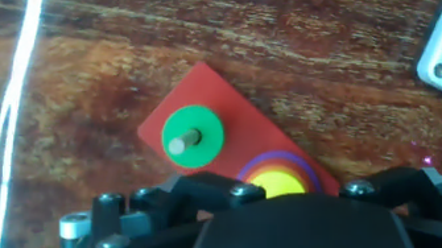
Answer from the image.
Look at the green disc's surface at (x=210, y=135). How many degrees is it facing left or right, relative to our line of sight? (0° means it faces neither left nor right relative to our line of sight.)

4° left

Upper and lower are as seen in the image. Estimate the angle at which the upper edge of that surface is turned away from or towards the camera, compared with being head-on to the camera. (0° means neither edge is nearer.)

5° towards

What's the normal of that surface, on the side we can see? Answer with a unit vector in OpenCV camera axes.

(-0.05, 0.08, -1.00)

